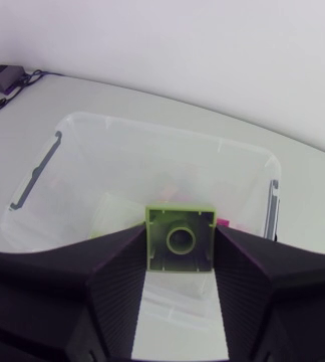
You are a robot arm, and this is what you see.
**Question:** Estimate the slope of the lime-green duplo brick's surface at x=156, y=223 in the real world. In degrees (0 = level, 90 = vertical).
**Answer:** 35°

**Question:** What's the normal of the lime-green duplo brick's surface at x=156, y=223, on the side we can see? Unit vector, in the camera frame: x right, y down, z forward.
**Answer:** (-0.09, 0.07, -0.99)

